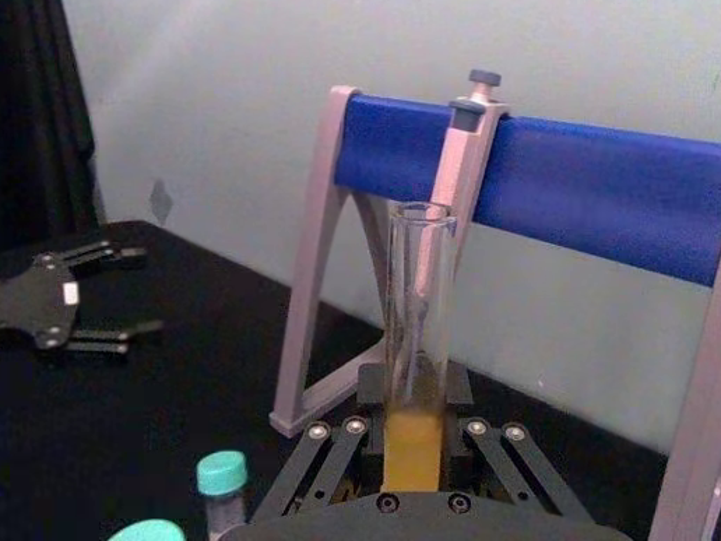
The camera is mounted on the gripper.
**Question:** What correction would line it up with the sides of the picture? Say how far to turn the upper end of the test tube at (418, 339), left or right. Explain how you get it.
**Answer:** Ends: upper (422, 203); lower (412, 491)
Result: turn it left by 2°

